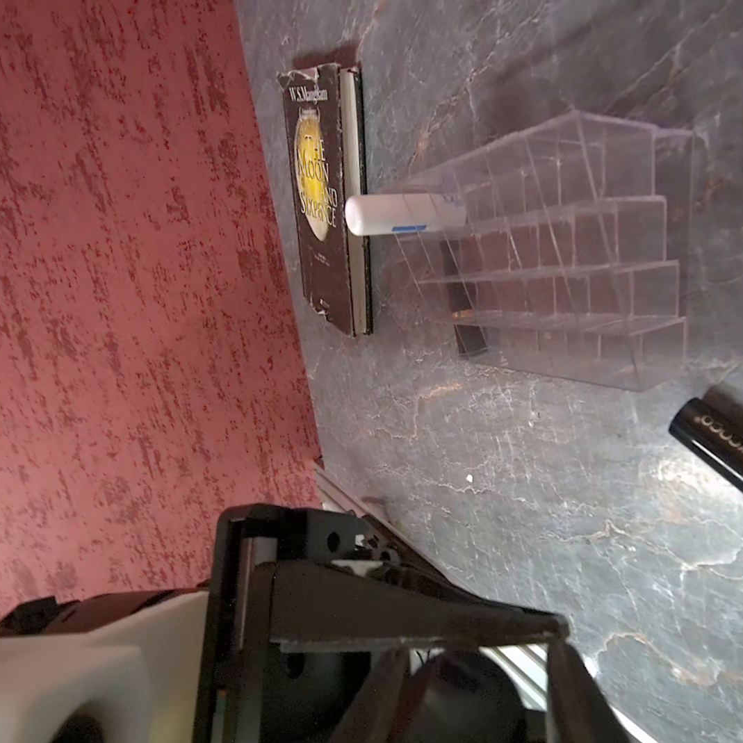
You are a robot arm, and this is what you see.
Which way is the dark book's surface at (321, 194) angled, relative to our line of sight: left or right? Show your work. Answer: Normal (right, down, forward): x=-0.91, y=0.20, z=-0.37
Result: Left
